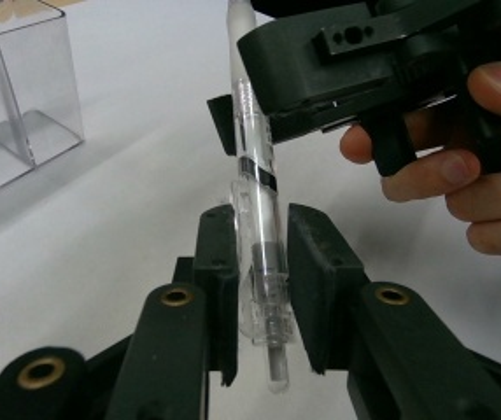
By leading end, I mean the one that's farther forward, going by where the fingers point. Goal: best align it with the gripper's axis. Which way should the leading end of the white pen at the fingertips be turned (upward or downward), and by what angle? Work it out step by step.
Ends: upper (x=232, y=0); lower (x=277, y=391)
Axis, lower to upper (right, down, forward): (-0.10, -0.93, 0.37)
Fingers: (-0.05, -0.32, 0.95)
Result: Turn it down by 50 deg.
